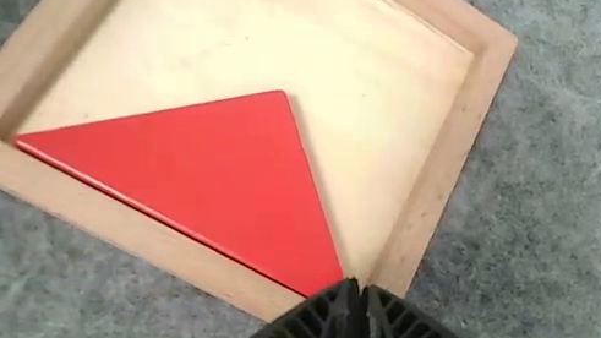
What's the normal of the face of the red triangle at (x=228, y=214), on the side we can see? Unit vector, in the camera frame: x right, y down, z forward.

x=0.20, y=-0.19, z=-0.96

